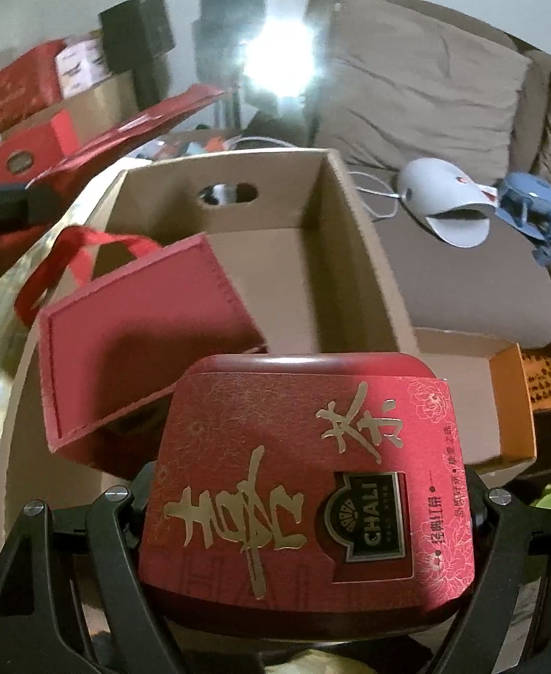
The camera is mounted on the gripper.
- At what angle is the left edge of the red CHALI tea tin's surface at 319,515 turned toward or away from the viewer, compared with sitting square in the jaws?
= 2 degrees away from the viewer.
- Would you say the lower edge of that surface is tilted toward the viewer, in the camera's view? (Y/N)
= Y
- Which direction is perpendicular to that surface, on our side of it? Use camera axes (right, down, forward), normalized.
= [-0.12, -0.67, -0.73]
